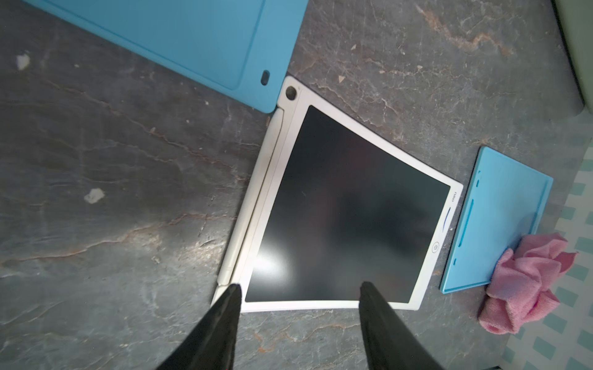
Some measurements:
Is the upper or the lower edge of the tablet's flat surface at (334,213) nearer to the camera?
Upper.
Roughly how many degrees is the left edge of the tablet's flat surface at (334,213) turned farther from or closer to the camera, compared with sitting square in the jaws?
25° closer.
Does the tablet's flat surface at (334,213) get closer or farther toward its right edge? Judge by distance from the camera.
Farther.
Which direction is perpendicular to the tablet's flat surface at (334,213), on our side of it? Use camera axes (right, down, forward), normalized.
[0.42, 0.21, -0.88]
